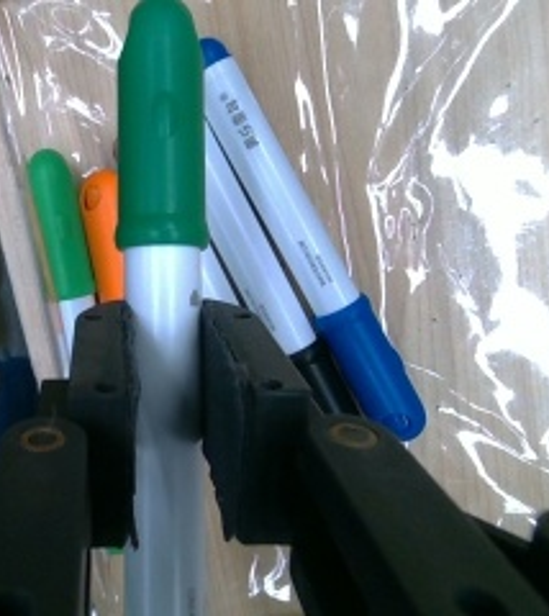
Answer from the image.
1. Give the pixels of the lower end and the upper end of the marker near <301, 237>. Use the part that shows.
<407, 438> and <197, 44>
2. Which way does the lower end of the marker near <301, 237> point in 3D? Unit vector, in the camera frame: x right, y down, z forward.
(0.45, 0.88, 0.13)
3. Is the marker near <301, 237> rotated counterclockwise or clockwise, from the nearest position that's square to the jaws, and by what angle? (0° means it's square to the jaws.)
30 deg CCW
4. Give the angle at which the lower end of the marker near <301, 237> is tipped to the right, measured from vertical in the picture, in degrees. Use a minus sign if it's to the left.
28
